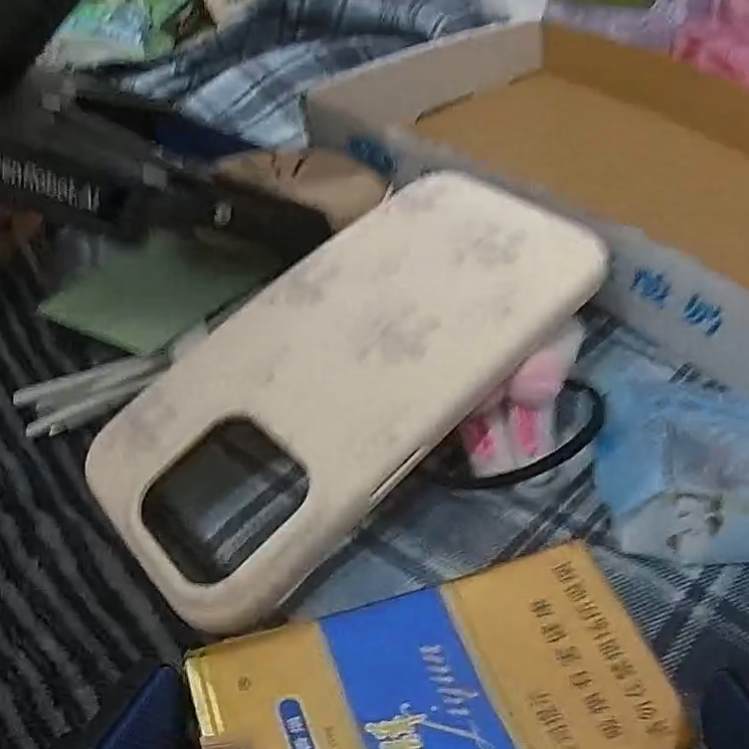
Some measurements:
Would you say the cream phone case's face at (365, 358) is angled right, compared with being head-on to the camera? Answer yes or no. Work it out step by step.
Normal (right, down, forward): x=-0.15, y=-0.56, z=-0.81
Result: No.

